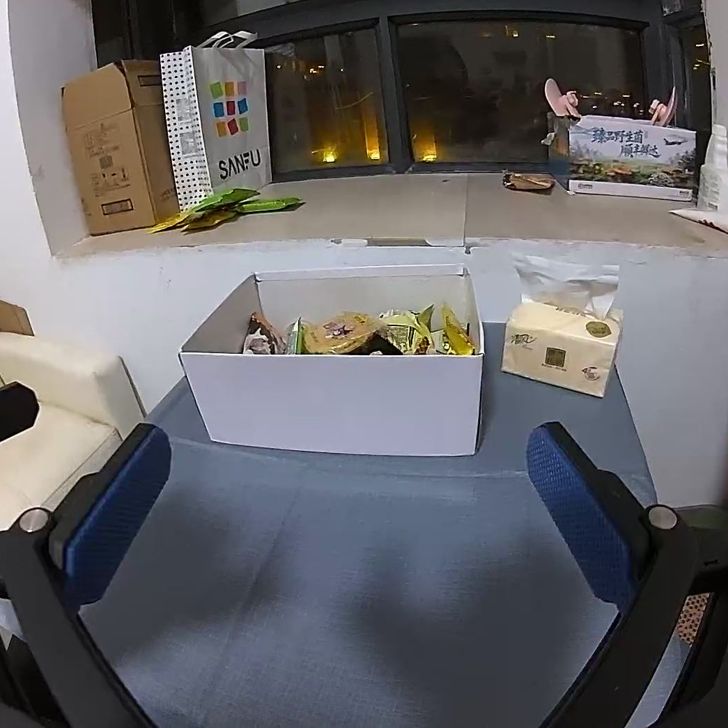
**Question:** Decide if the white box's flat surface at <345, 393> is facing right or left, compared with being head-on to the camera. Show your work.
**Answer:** Normal (right, down, forward): x=-0.14, y=0.57, z=-0.81
Result: Left

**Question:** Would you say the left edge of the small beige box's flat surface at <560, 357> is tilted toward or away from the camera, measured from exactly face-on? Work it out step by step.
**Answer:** Normal (right, down, forward): x=-0.60, y=0.50, z=-0.63
Result: Away

